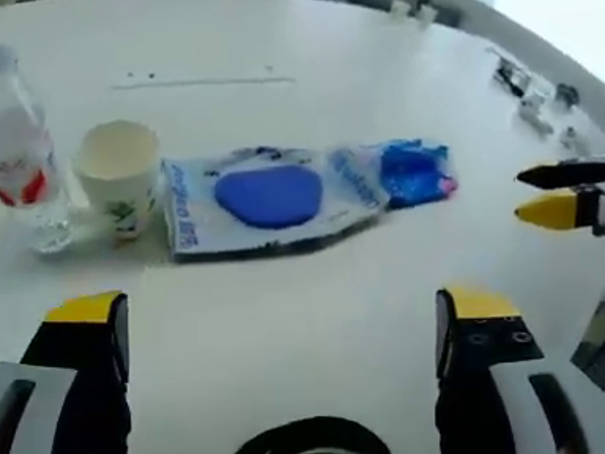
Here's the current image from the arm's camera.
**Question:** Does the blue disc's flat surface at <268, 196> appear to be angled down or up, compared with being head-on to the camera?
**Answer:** up

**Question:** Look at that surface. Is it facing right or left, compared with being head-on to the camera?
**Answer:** right

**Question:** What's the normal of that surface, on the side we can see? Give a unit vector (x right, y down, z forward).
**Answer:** [0.25, -0.62, -0.75]

